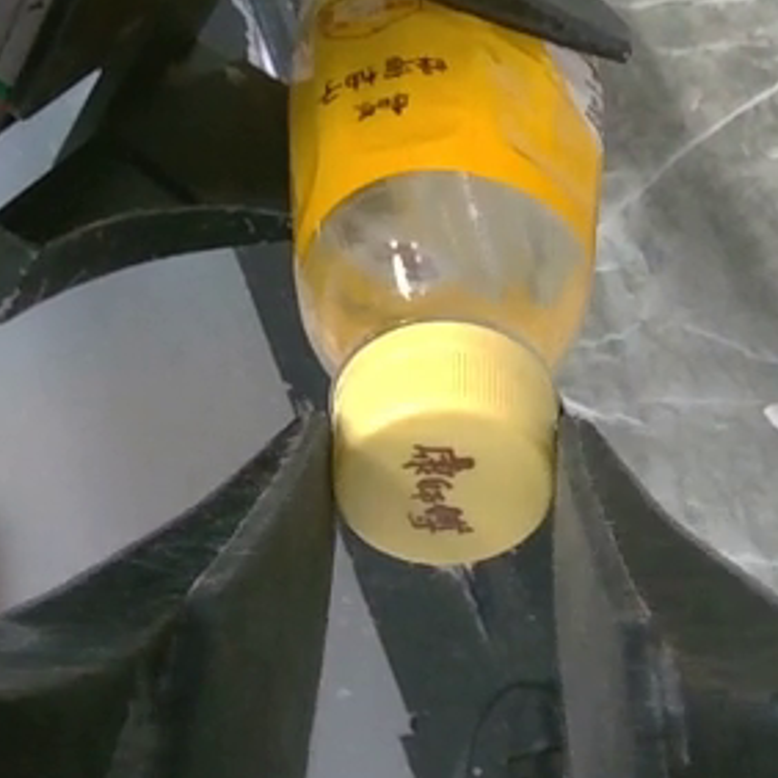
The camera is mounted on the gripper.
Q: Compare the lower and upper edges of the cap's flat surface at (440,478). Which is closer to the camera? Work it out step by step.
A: Normal (right, down, forward): [-0.12, 0.51, -0.85]
Result: upper
